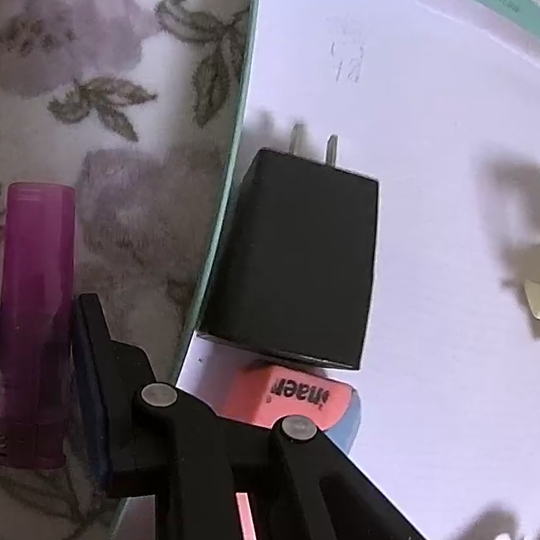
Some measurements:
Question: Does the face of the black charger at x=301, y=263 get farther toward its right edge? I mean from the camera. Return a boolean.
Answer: true

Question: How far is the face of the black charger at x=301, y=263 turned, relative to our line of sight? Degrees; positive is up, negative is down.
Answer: 12

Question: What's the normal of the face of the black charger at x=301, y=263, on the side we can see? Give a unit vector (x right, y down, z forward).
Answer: [0.28, -0.18, -0.94]

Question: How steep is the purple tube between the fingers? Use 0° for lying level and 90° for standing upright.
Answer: 1°

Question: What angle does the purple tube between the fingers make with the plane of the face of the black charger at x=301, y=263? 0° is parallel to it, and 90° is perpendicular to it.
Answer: 6°

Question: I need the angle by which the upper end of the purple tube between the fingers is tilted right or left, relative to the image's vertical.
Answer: 2° right

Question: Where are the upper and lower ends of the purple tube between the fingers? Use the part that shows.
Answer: x=39, y=183 and x=30, y=468

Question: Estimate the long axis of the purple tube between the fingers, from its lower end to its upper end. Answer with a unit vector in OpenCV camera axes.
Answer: [-0.05, -1.00, 0.06]

